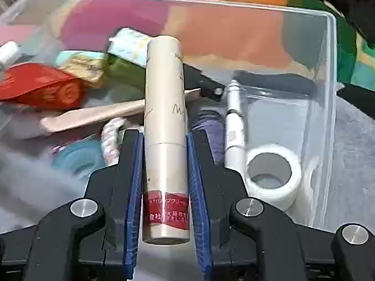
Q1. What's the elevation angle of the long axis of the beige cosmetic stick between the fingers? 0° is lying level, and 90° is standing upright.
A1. 7 deg

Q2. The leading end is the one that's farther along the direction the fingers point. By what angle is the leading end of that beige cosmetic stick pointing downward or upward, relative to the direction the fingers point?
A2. 29 deg upward

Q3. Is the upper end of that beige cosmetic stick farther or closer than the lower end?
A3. farther

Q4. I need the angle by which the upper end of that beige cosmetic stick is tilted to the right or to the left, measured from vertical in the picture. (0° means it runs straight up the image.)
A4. 2 deg to the left

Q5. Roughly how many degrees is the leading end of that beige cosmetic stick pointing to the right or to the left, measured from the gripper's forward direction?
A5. 1 deg to the left

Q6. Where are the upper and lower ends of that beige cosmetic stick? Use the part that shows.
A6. (163,35) and (169,245)

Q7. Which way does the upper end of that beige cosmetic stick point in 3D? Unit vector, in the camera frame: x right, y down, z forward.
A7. x=-0.06, y=-0.85, z=0.52

